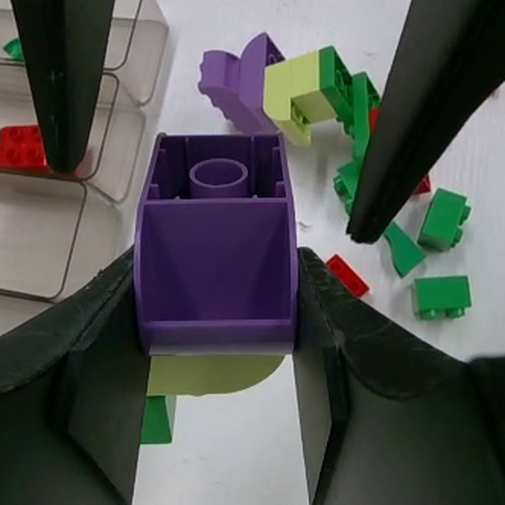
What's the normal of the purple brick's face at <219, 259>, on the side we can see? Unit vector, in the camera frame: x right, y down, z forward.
[0.00, 0.36, -0.93]
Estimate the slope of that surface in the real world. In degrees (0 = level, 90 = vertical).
33°
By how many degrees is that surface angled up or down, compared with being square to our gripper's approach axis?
Up by 35°
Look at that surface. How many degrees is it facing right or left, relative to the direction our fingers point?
Left by 1°
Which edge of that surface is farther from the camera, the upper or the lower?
Lower
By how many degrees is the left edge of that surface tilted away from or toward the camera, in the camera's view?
Away by 3°
